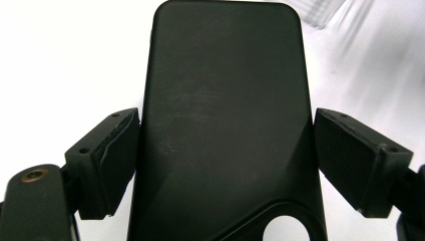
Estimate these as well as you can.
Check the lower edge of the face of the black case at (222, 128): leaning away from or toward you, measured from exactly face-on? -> toward me
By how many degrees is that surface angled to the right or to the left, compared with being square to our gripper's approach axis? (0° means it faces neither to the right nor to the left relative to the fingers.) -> 3 deg to the right
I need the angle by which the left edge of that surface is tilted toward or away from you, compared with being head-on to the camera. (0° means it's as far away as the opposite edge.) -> 5 deg toward me
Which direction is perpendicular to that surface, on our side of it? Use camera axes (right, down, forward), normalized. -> x=0.04, y=-0.27, z=-0.96
